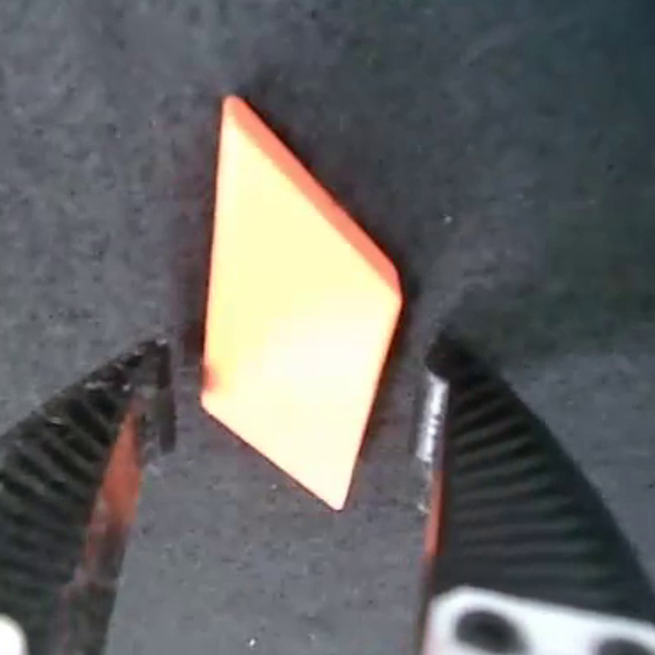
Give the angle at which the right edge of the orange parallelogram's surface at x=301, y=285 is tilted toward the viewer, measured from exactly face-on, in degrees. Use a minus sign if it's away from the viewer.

7

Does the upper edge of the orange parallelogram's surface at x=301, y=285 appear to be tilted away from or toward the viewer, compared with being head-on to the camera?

Toward

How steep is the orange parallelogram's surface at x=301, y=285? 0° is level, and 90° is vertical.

6°

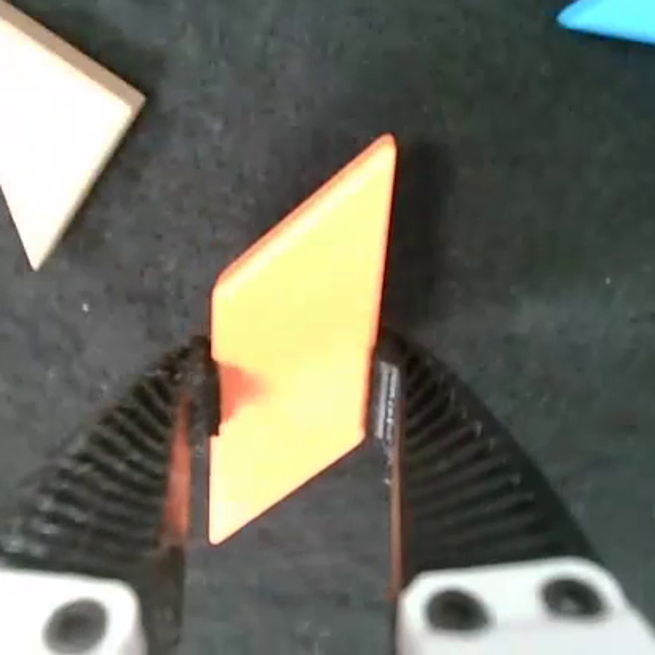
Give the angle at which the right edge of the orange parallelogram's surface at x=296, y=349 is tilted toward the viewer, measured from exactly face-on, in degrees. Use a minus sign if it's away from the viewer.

5

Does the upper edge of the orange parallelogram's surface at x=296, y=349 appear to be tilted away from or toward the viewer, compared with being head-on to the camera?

Toward

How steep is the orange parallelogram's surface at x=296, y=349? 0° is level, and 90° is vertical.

2°

